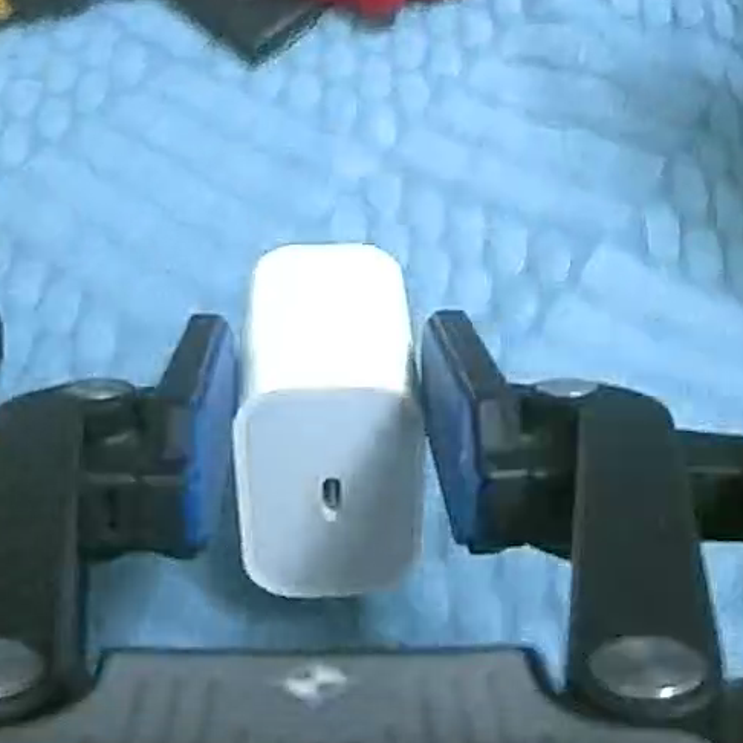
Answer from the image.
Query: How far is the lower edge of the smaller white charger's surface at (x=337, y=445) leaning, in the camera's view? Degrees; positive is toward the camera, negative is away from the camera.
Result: -29
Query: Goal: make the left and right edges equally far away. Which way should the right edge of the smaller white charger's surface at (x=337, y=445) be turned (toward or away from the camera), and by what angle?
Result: Turn it 6° toward the camera
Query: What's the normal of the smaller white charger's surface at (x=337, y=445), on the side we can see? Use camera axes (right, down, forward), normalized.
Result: (0.12, 0.42, -0.90)
